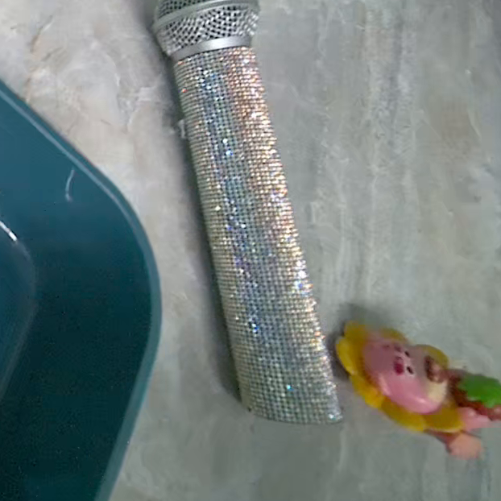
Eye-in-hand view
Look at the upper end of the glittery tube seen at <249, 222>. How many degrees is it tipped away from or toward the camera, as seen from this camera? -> toward by 3°
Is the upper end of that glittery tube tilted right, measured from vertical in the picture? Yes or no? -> no
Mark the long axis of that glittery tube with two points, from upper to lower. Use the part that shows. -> <213, 48> and <290, 422>
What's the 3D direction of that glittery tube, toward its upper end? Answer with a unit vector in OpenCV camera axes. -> x=-0.11, y=-0.99, z=-0.09
